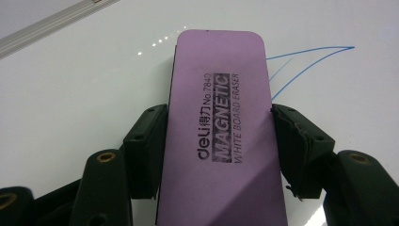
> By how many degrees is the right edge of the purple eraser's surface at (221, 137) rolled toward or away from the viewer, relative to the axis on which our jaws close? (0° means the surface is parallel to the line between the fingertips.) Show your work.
Normal (right, down, forward): x=0.01, y=-0.41, z=-0.91
Line between the fingertips: x=1.00, y=0.00, z=0.00
Result: 1 deg away
